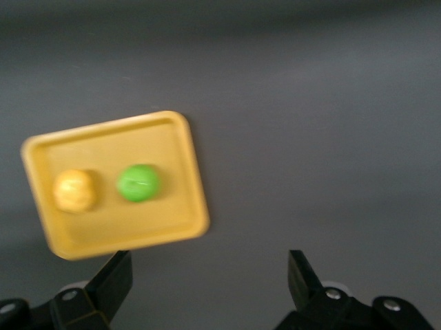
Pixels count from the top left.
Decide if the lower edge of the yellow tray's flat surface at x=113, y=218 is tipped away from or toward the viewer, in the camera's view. away
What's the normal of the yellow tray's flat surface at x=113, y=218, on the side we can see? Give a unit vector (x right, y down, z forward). (0.02, 0.12, -0.99)
